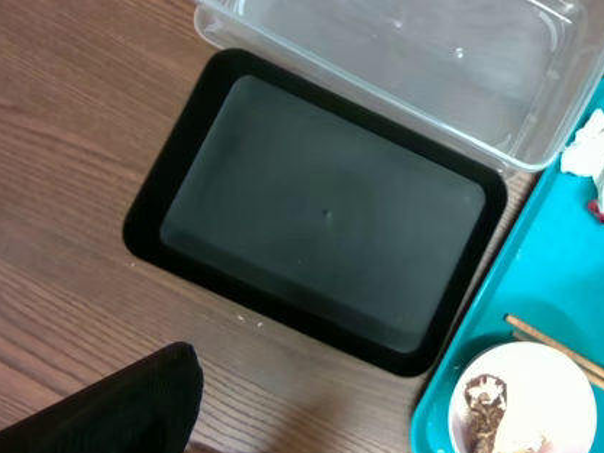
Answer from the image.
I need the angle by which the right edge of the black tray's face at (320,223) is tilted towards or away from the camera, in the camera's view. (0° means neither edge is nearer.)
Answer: towards the camera by 8°
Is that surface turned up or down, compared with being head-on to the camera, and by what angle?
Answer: up by 1°
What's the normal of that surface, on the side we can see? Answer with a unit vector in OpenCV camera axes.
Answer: (-0.17, -0.01, -0.99)
